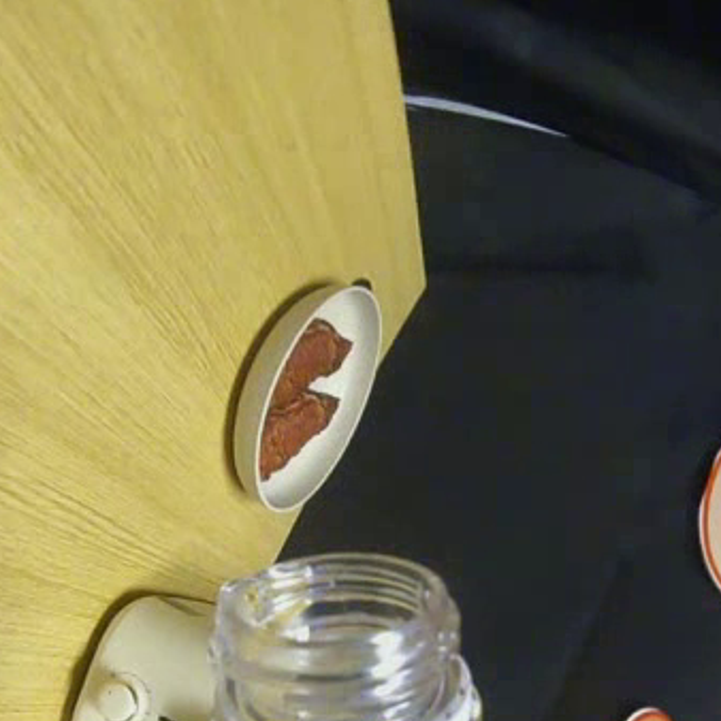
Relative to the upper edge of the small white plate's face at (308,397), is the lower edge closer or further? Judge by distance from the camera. further
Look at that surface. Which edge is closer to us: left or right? left
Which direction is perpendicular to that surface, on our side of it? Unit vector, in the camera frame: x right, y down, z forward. (0.91, 0.23, -0.35)
